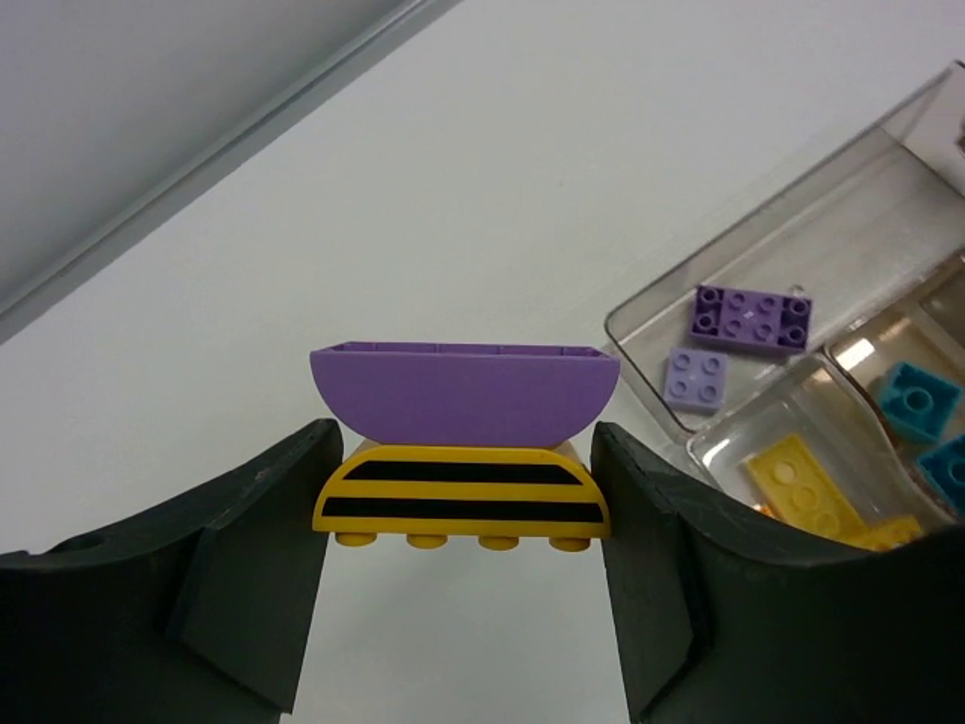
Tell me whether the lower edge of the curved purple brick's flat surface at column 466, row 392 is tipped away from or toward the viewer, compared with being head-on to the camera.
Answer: Away.
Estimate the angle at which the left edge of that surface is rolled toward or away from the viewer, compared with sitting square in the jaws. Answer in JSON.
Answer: {"direction": "none", "degrees": 0}
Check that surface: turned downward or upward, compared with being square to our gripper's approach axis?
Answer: Up.
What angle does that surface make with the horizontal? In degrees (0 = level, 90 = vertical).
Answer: 29 degrees.
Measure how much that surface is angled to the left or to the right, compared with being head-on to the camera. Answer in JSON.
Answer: {"direction": "left", "degrees": 2}
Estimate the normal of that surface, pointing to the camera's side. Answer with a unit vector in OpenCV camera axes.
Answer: x=-0.02, y=0.20, z=-0.98
